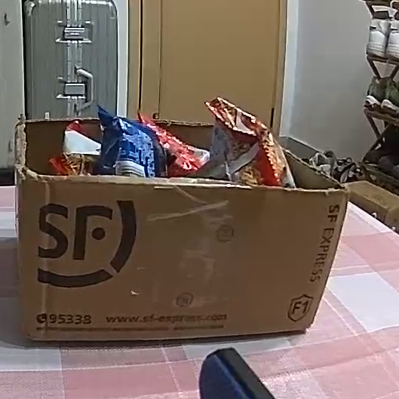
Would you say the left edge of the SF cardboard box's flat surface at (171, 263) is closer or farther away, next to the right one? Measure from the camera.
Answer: Closer
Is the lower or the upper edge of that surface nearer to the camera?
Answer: The upper edge
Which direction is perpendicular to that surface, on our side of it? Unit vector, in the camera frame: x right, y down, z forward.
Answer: x=0.29, y=0.37, z=-0.88
